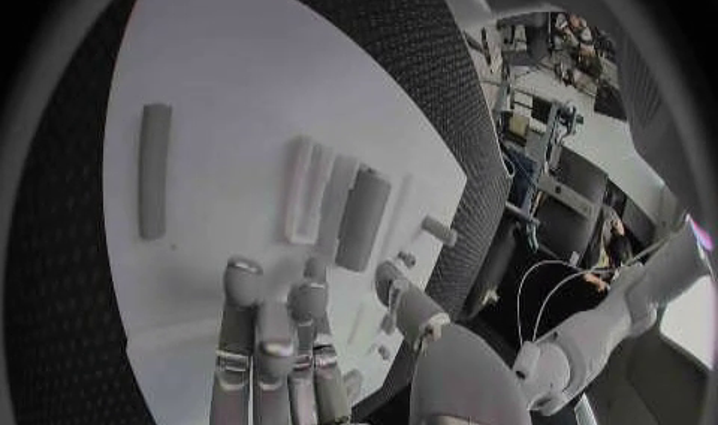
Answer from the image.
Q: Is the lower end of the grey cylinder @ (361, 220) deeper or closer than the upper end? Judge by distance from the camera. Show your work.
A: Ends: lower (348, 268); upper (376, 172)
Axis, upper to lower (right, down, forward): x=-0.33, y=0.92, z=0.19
Result: Deeper
